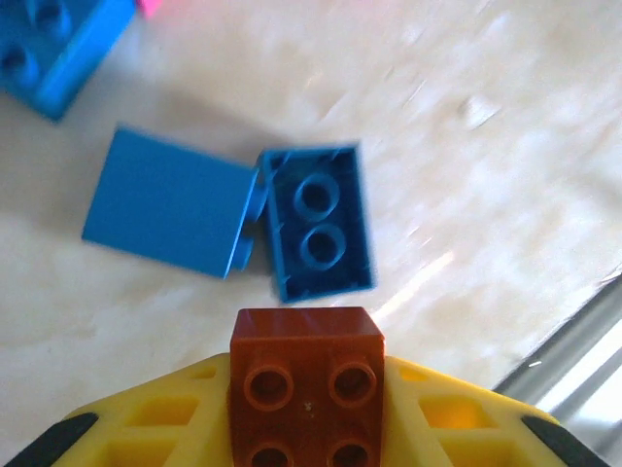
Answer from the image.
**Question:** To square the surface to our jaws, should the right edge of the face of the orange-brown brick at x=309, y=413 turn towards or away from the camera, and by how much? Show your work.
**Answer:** Normal (right, down, forward): x=0.08, y=0.04, z=-1.00
Line between the fingertips: x=1.00, y=0.01, z=0.01
Result: Turn it 4° towards the camera.

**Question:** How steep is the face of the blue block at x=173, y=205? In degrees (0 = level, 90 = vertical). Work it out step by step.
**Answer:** Normal (right, down, forward): x=0.24, y=-0.01, z=-0.97
Up: x=0.25, y=-0.02, z=-0.97
Result: 1°.

